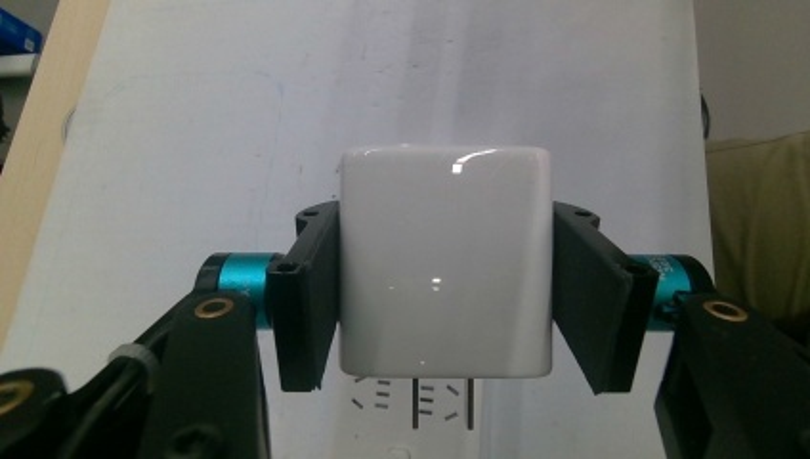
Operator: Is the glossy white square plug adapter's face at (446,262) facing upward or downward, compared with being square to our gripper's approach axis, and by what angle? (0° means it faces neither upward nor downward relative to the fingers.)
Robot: Up by 19°
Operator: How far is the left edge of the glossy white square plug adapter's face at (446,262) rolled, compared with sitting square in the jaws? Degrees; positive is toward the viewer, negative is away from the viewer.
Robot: -3
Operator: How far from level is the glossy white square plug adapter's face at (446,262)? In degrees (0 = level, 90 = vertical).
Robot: 15°
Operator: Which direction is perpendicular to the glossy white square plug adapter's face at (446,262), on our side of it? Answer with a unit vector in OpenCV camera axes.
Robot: [-0.05, -0.03, -1.00]
